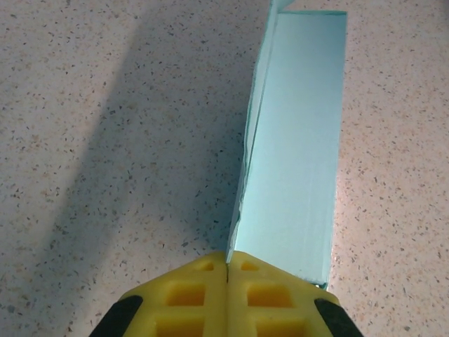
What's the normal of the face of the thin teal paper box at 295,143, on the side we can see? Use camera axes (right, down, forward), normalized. x=-0.01, y=-0.32, z=-0.95
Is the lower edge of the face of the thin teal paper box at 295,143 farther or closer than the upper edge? Closer.
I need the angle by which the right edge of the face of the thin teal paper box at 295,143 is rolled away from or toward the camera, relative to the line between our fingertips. Away from the camera by 1 deg.
